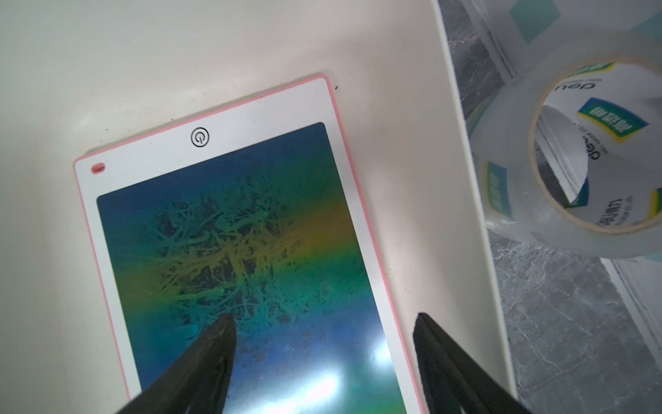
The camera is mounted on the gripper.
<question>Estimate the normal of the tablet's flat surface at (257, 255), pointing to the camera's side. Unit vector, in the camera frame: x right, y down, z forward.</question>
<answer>(0.01, -0.01, -1.00)</answer>
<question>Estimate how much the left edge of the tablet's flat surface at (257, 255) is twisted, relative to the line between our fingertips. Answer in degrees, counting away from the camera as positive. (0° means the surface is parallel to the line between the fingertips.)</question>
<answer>0</answer>
